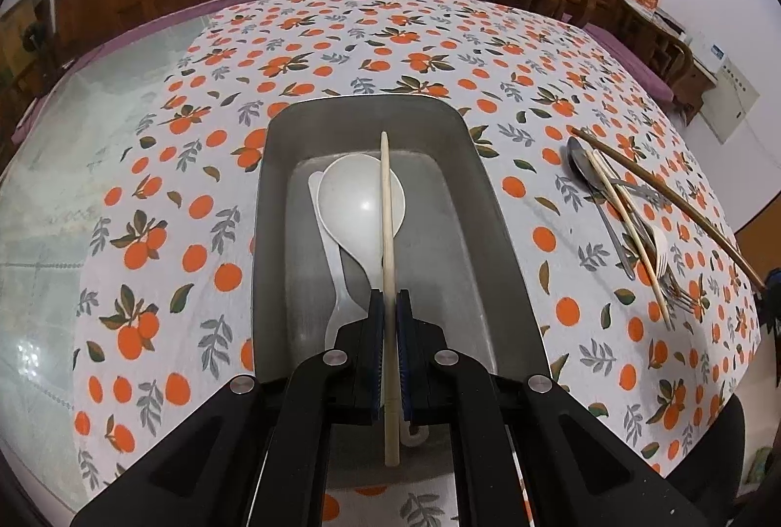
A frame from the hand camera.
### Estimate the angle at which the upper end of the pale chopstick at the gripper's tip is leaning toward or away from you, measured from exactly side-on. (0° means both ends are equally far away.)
24° away

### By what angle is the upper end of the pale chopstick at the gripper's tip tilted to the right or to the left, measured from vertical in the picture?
2° left

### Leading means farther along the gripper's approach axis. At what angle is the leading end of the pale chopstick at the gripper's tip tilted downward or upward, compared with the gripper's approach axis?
43° up

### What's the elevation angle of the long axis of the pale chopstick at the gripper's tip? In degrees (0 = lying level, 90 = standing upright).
2°

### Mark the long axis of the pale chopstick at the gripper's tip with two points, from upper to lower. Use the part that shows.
(384, 131) and (394, 466)

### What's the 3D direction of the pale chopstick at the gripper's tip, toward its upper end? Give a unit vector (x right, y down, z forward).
x=-0.03, y=-0.91, z=0.41

